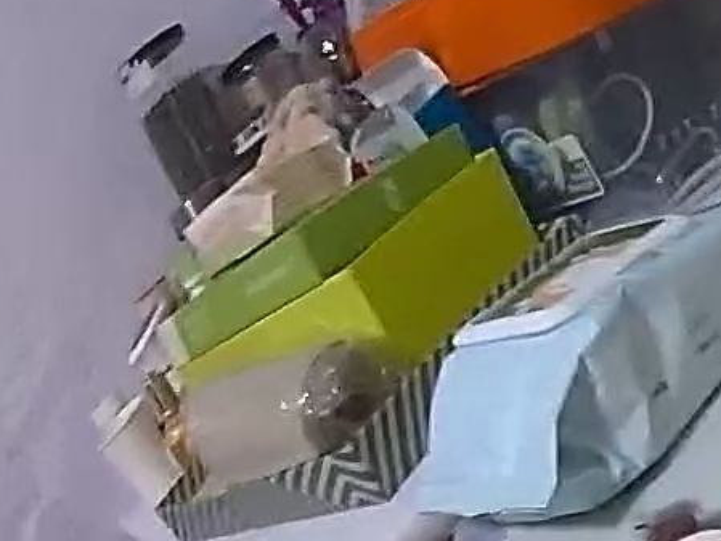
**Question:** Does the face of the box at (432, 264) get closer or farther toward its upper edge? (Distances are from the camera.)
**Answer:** farther

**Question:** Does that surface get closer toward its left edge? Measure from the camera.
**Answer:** yes

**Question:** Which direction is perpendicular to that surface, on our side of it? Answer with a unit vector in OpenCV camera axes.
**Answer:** x=0.47, y=-0.35, z=-0.81

